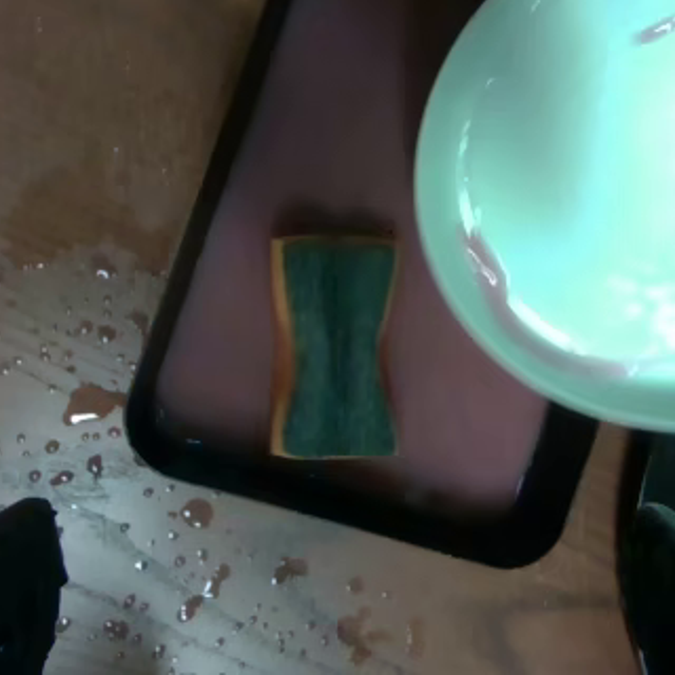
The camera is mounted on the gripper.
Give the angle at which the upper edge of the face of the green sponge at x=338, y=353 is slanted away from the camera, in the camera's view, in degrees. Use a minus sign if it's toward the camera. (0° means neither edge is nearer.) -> -6
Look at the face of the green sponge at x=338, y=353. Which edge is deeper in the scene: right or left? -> right
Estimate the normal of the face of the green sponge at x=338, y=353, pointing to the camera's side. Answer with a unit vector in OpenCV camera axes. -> [0.16, 0.08, -0.98]
